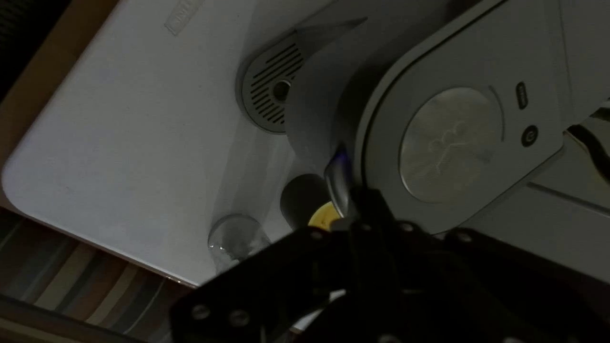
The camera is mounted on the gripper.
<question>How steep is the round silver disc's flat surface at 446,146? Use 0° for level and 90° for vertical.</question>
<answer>3°.</answer>
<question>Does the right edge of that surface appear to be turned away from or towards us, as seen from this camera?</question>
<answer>Away.</answer>
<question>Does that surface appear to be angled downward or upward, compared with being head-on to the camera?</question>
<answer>Down.</answer>
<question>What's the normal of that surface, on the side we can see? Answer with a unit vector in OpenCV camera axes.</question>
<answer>[0.32, 0.32, -0.89]</answer>
